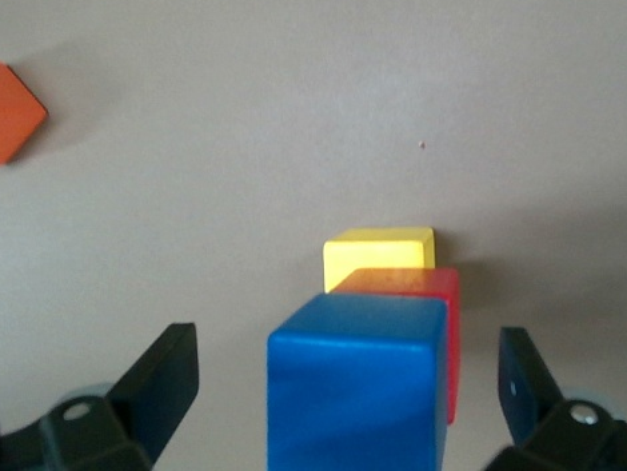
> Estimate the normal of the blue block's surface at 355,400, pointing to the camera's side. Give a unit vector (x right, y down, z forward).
(-0.34, 0.13, -0.93)
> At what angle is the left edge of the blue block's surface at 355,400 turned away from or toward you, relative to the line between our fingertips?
12° away.
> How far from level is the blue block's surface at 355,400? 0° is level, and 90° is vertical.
2°.
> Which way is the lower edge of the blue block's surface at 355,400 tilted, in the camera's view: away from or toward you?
Away.
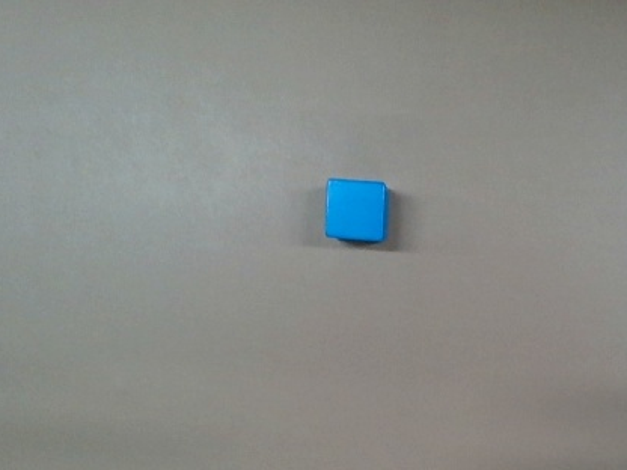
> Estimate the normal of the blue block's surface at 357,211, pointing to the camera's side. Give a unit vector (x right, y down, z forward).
(-0.16, -0.03, -0.99)
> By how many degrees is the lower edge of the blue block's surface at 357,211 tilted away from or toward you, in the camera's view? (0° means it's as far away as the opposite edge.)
4° toward.
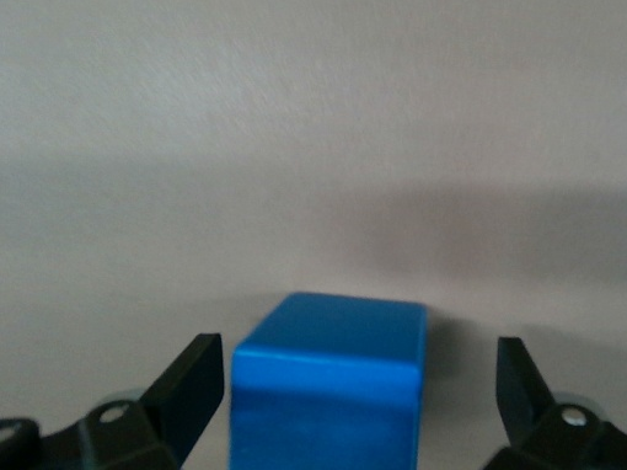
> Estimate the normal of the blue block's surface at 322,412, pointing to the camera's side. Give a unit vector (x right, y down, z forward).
(-0.22, 0.15, -0.96)
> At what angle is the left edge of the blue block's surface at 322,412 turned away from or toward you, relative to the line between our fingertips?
4° away.
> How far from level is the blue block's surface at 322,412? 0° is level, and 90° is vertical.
2°.
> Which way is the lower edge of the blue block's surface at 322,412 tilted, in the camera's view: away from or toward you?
Away.
